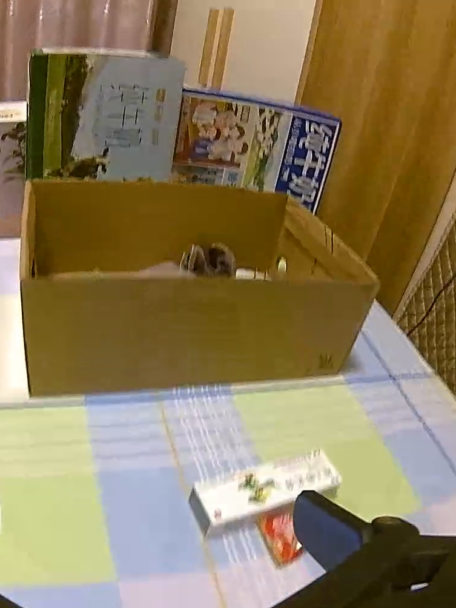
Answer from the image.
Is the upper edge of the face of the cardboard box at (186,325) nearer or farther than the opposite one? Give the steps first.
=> Normal (right, down, forward): [0.32, 0.61, -0.72]
Result: Nearer
